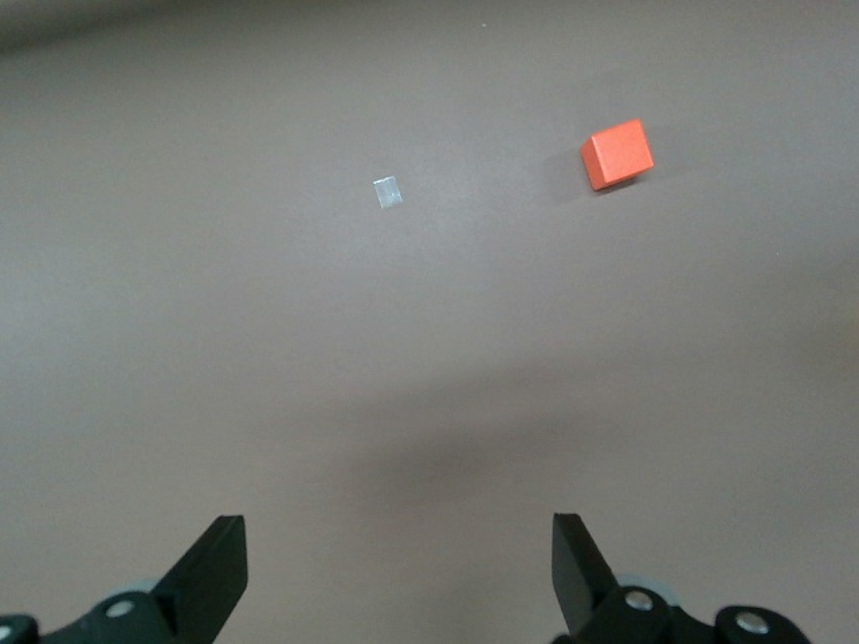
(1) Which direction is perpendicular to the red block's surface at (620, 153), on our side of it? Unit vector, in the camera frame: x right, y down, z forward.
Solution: [-0.07, 0.13, -0.99]
